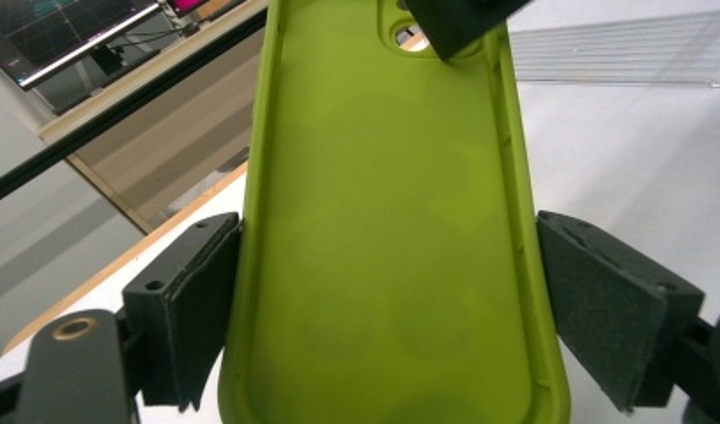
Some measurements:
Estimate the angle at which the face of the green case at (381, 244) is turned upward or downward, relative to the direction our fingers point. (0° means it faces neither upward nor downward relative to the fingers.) 37° up
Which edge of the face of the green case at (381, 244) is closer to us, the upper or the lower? lower
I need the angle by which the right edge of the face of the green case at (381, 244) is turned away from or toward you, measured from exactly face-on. 5° away
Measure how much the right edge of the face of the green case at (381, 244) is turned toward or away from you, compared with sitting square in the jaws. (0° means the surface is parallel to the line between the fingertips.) 0°
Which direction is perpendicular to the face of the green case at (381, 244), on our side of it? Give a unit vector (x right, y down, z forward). (0.04, -0.34, -0.94)
